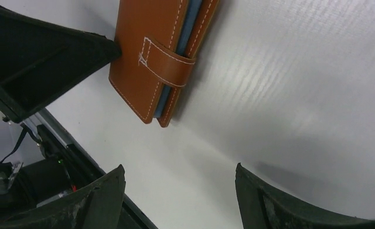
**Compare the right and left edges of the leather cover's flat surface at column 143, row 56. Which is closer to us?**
Right

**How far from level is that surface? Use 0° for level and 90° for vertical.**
7 degrees

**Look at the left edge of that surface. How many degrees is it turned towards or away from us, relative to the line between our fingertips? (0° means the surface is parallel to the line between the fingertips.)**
Away by 46 degrees

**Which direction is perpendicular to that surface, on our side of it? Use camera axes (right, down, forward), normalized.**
(-0.72, 0.18, -0.68)

